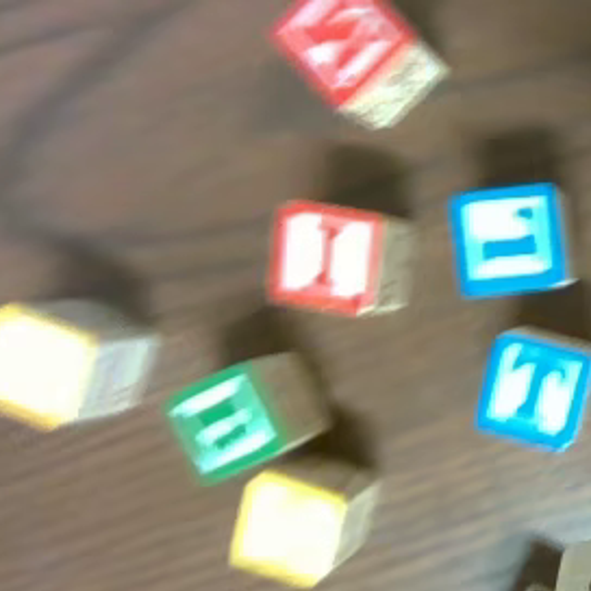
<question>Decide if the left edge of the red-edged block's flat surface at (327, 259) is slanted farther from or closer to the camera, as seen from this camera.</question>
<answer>farther</answer>
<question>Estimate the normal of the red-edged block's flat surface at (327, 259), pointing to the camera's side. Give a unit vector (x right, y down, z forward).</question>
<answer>[-0.46, 0.02, -0.89]</answer>
